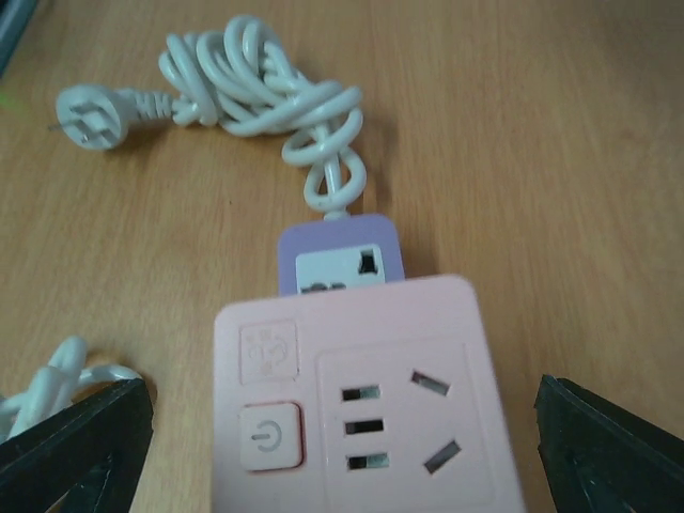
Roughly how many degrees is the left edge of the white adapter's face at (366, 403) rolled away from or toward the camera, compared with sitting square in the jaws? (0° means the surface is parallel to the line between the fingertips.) 5° away
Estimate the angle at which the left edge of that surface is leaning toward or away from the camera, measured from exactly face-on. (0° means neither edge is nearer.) 3° away
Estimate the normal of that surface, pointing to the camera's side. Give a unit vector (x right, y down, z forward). (-0.10, -0.39, -0.92)
